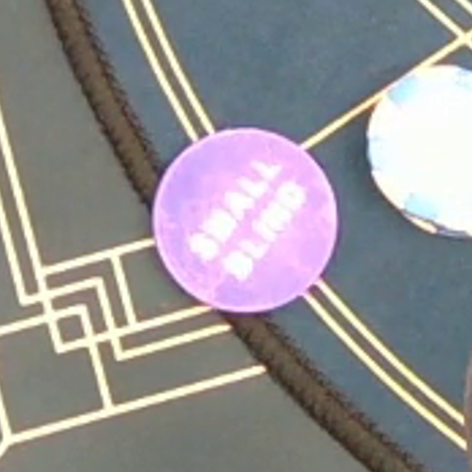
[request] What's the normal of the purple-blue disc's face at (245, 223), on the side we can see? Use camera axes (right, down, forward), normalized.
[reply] (0.07, -0.07, -1.00)
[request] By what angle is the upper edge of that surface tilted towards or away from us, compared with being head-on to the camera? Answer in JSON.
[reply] {"direction": "away", "degrees": 5}
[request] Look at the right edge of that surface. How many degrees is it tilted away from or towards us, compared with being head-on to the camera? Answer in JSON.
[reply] {"direction": "away", "degrees": 5}
